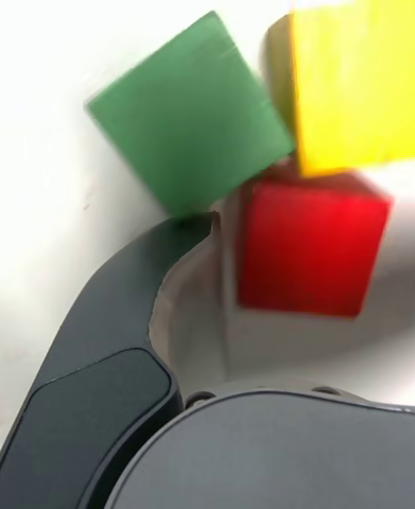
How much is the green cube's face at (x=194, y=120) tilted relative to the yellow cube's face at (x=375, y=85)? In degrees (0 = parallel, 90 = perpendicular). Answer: 0 degrees
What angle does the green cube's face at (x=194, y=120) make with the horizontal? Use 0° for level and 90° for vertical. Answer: 2 degrees
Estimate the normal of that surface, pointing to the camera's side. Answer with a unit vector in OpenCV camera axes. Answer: x=0.00, y=0.38, z=-0.93
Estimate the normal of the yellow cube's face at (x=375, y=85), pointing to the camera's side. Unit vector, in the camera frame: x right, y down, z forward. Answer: x=0.00, y=0.38, z=-0.93
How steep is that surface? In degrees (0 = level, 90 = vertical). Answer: 2 degrees
